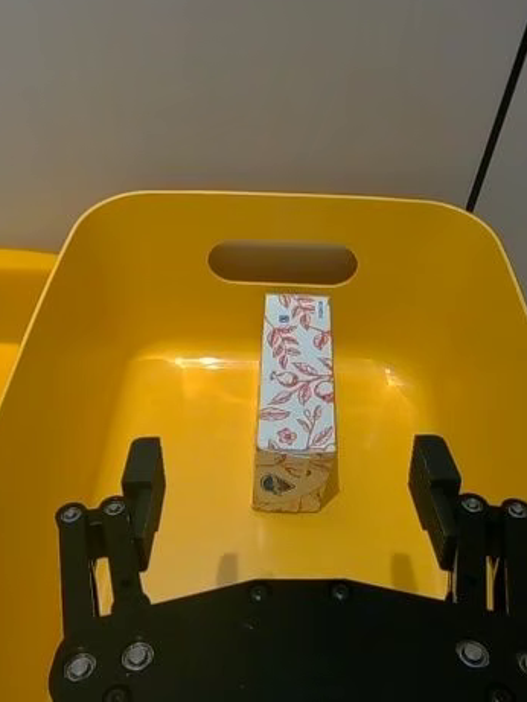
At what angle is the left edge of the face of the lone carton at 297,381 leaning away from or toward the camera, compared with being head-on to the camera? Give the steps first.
Normal (right, down, forward): x=0.01, y=-0.64, z=-0.77
Result: Toward by 4°.
